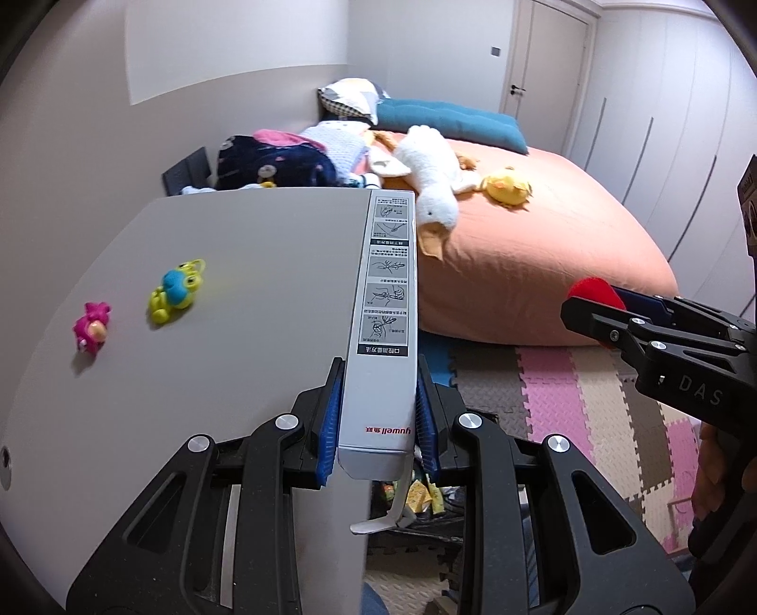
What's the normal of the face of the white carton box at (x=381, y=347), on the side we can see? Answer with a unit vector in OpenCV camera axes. [-0.02, -0.54, -0.84]
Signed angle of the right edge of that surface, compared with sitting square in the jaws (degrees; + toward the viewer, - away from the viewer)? 2
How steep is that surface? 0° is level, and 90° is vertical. 11 deg
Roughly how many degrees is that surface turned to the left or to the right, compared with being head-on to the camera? left by 1 deg
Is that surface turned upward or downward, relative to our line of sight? up
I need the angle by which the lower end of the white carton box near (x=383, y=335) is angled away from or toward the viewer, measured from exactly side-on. toward by 35 deg
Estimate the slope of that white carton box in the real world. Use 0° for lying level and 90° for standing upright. 10 deg
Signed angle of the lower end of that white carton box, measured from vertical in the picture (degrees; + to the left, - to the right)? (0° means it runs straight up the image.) 4
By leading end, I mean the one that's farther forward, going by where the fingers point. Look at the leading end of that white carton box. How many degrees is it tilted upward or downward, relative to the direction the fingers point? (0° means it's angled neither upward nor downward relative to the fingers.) up by 41 deg
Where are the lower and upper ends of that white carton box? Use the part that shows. (x=373, y=480) and (x=392, y=190)
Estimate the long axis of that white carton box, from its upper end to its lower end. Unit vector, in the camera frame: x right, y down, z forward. [-0.07, 0.84, -0.53]
